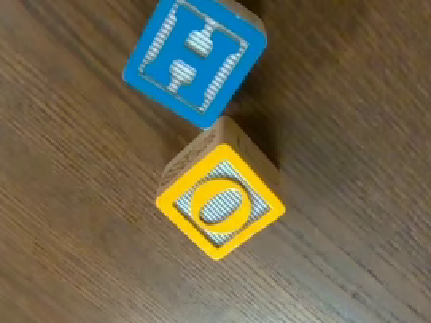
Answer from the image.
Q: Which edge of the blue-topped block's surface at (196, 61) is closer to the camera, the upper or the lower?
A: The upper edge.
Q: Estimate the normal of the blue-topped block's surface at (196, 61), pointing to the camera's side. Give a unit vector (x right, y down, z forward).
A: (-0.03, 0.35, -0.94)
